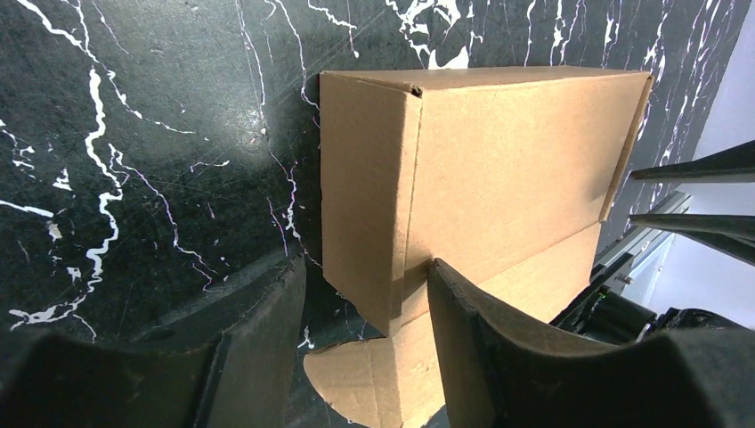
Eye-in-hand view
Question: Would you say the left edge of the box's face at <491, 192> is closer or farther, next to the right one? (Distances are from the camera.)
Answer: Closer

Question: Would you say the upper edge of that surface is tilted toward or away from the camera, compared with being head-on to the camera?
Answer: Toward

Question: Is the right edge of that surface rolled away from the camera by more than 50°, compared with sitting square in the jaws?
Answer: Nope

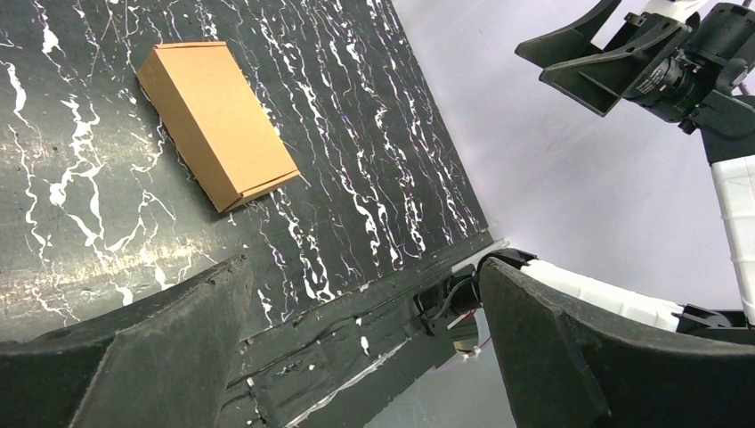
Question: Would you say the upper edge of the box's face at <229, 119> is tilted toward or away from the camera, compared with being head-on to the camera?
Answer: Away

